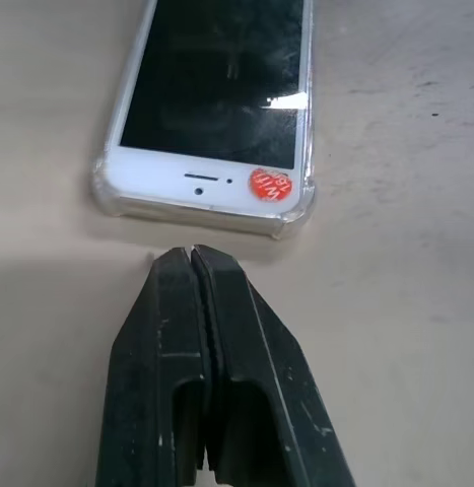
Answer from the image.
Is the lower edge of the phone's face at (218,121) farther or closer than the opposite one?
closer

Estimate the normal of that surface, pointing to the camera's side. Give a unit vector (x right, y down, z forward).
(0.15, -0.41, -0.90)

